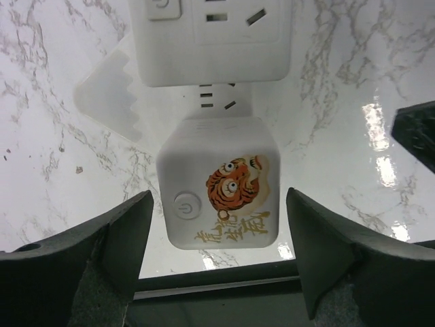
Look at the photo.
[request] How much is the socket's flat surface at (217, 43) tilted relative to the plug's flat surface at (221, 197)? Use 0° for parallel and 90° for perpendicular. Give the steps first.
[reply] Normal (right, down, forward): (-0.04, 0.37, -0.93)
Other normal: (-0.05, 0.36, -0.93)
Result: 1 degree
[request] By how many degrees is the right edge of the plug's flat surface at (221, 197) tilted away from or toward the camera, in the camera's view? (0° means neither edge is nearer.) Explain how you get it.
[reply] Normal (right, down, forward): (-0.05, 0.36, -0.93)
Result: 2 degrees toward
